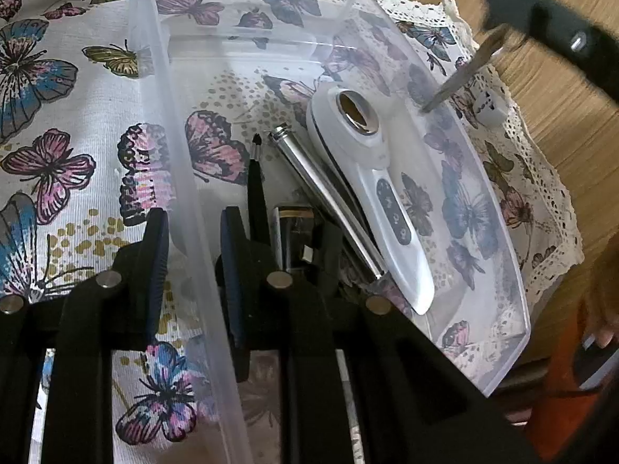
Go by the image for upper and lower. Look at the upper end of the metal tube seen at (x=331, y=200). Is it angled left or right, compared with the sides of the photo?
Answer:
left
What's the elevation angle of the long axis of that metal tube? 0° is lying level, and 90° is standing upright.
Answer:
0 deg
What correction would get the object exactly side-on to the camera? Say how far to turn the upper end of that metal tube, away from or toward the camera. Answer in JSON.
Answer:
{"turn": "away", "degrees": 3}
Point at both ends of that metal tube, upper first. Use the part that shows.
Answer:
(x=275, y=127) and (x=384, y=275)
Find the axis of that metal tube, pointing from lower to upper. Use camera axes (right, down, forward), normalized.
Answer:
[-0.59, -0.80, -0.08]
